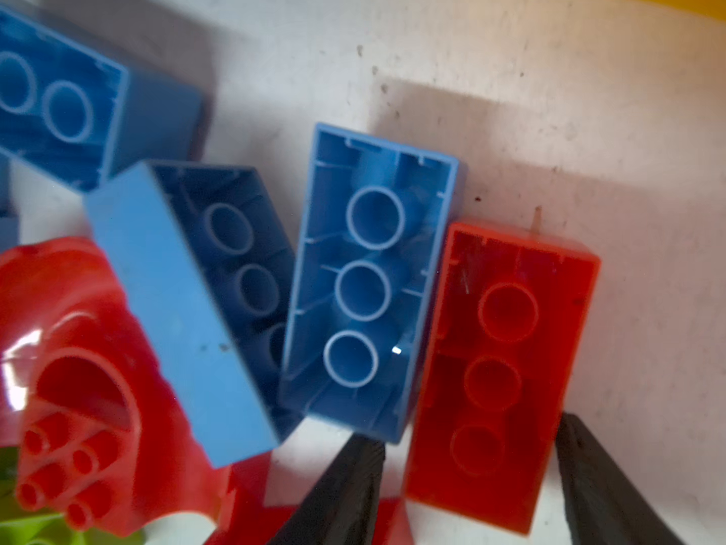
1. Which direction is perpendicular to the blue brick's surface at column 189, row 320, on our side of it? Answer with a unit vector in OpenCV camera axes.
[-0.42, 0.24, -0.87]
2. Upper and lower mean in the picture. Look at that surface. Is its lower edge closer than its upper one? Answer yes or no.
No
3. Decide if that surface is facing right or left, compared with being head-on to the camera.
Left
